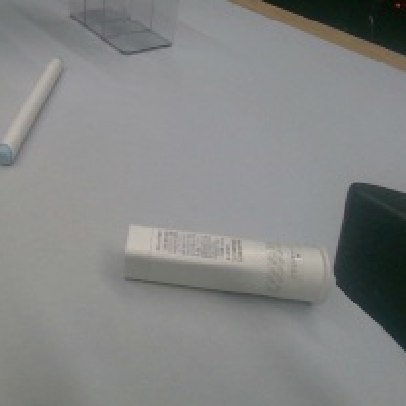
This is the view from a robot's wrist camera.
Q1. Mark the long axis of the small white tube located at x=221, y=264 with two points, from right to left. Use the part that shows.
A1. x=331, y=280 and x=125, y=251

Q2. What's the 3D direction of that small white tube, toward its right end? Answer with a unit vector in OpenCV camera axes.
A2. x=0.99, y=0.11, z=0.08

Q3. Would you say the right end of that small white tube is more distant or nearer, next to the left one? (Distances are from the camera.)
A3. More distant.

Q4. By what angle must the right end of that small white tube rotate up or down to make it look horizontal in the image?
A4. Turn it up by 8°.

